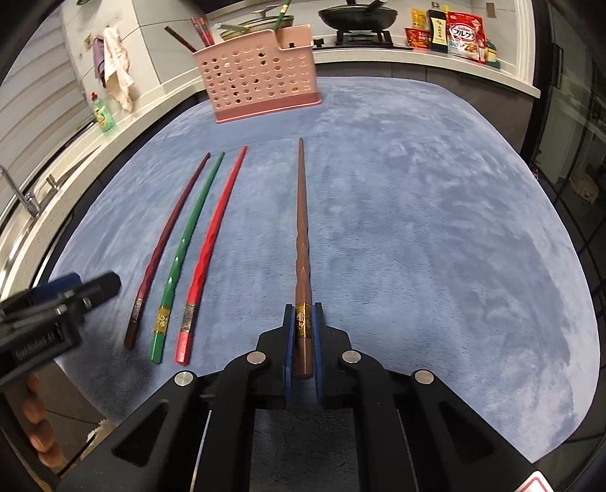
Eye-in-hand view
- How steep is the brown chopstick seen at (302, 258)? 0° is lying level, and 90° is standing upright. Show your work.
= Ends: upper (301, 138); lower (304, 378)
Axis, lower to upper (right, down, forward): (-0.01, -0.76, 0.65)
Up: (-0.16, -0.60, -0.78)
Result: 3 degrees.
